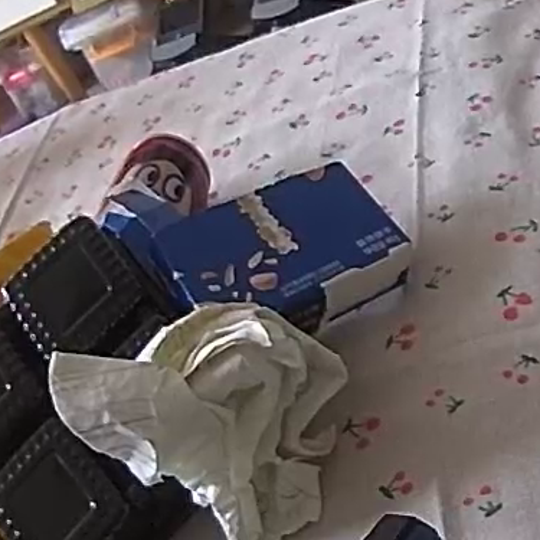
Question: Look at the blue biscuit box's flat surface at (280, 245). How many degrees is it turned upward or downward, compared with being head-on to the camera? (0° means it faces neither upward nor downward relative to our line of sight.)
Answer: Up by 45°.

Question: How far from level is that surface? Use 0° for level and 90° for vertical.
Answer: 24°.

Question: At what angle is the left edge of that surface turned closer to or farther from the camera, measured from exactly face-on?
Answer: Closer by 1°.

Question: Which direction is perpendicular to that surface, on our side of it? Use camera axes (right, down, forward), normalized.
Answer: (-0.01, -0.69, -0.72)

